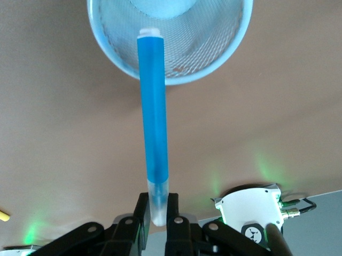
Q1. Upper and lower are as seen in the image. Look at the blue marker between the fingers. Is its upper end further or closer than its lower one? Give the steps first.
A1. Ends: upper (x=150, y=28); lower (x=161, y=225)
Axis, lower to upper (right, down, forward): (-0.02, -0.93, -0.38)
Result: closer

